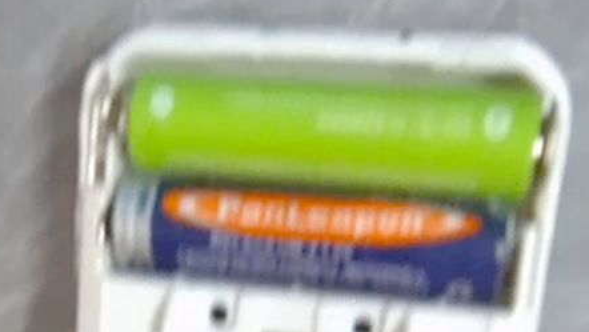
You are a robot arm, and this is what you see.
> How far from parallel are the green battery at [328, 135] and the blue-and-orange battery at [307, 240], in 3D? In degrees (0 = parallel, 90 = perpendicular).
1 degree
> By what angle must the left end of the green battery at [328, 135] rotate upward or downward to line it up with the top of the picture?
turn it down by 4 degrees
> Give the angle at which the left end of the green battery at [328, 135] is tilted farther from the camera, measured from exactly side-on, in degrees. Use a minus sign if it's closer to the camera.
6
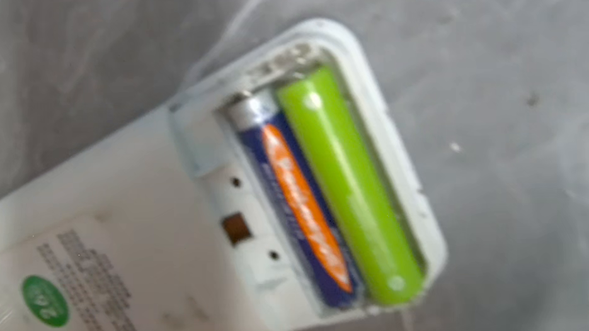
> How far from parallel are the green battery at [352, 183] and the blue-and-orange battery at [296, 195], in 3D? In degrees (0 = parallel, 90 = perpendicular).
1 degree
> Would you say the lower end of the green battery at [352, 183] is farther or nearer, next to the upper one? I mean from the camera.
farther
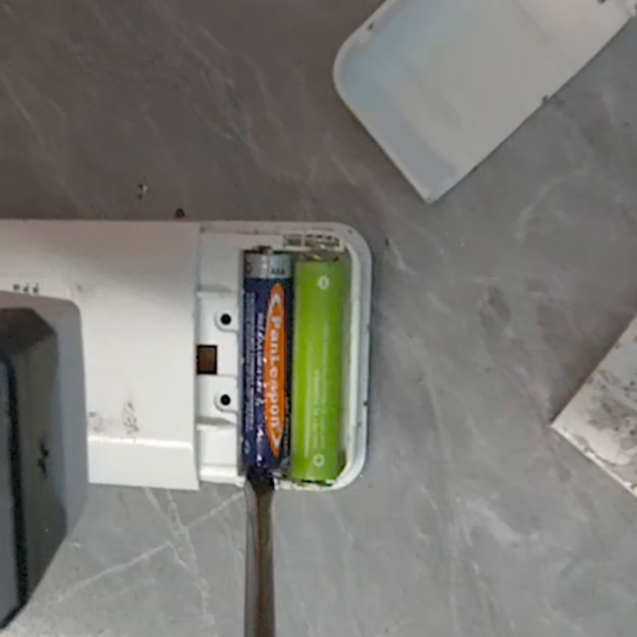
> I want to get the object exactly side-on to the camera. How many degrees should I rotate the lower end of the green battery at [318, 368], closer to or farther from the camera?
turn it closer to the camera by 3 degrees
